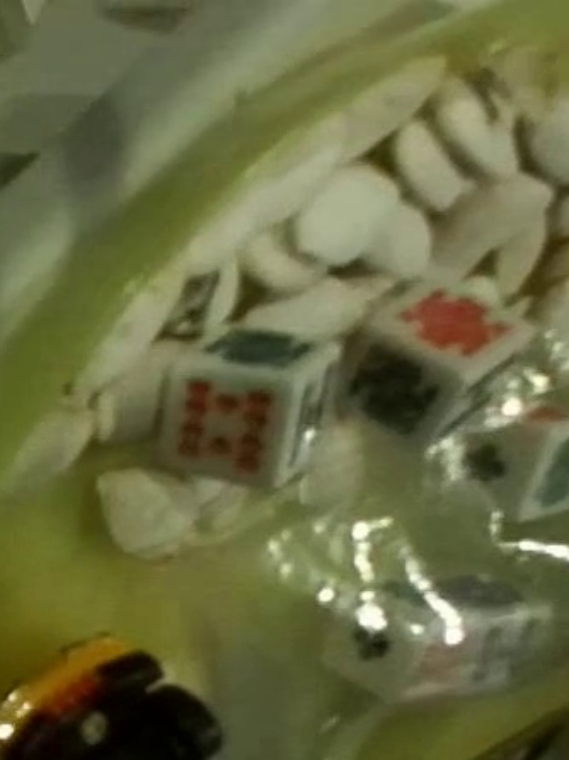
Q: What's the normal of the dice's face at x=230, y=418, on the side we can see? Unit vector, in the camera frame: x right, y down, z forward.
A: x=-0.01, y=0.42, z=-0.91
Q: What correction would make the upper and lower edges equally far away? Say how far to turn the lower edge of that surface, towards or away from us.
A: Turn it 27° towards us.
